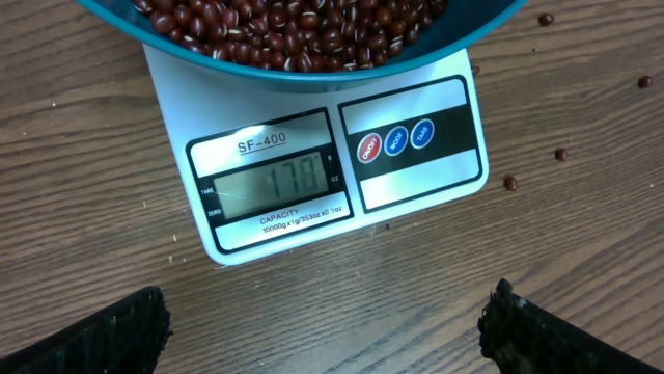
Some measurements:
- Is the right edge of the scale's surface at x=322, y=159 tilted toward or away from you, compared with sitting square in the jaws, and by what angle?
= 9 degrees away.
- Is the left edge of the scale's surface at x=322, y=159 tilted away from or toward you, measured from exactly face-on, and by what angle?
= 7 degrees toward.
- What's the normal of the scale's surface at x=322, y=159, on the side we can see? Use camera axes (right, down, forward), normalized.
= (0.15, 0.10, -0.98)
